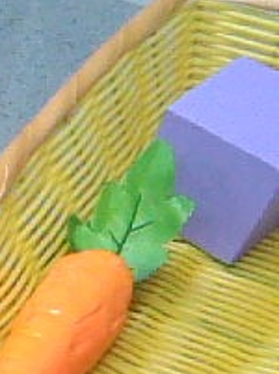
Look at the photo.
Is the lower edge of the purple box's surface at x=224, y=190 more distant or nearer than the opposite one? more distant
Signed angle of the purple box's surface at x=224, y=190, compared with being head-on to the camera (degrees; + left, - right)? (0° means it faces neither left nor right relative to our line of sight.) 31
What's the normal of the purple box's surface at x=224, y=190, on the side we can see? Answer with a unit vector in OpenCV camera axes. (-0.51, 0.46, -0.73)
